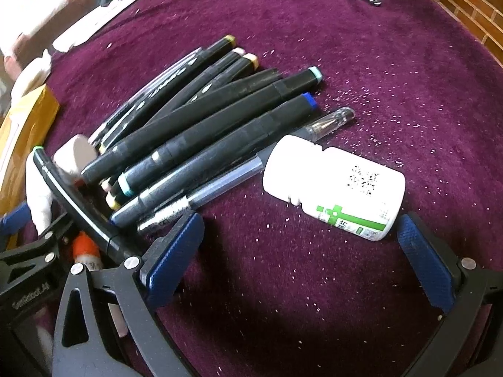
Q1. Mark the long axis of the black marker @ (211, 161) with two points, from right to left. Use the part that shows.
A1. (315, 101) and (113, 225)

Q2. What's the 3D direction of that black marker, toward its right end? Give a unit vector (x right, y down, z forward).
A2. (0.84, -0.54, 0.05)

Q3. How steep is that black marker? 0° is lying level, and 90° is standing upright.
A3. 1°.

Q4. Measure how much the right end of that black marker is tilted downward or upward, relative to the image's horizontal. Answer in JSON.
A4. {"direction": "up", "degrees": 32}

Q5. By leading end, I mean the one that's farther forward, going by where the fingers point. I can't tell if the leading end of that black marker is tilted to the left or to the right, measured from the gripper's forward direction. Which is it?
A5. Right.

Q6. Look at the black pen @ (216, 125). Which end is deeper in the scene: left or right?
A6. Right.

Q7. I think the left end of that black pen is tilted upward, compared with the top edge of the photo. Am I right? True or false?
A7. False.

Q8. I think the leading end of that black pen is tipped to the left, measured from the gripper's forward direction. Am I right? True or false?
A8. False.

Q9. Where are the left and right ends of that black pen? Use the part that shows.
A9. (120, 189) and (320, 71)

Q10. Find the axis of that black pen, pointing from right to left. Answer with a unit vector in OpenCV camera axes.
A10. (-0.82, 0.56, -0.12)

